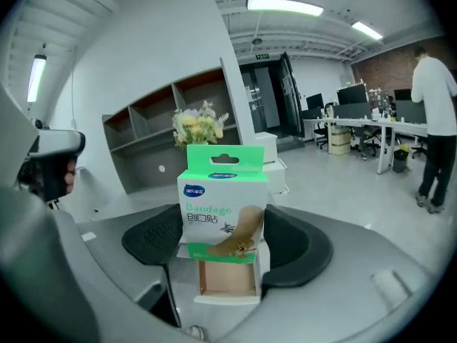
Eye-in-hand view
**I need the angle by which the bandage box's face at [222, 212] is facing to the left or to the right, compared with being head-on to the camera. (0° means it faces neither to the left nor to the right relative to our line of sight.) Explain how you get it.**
Normal (right, down, forward): x=0.00, y=0.29, z=-0.96
Result: left by 4 deg

